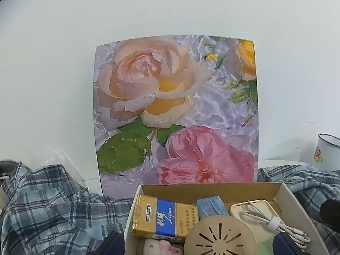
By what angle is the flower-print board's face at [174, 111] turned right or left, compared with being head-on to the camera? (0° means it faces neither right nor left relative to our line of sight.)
right by 1°
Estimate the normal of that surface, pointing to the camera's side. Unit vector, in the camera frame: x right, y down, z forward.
x=-0.01, y=-0.02, z=-1.00
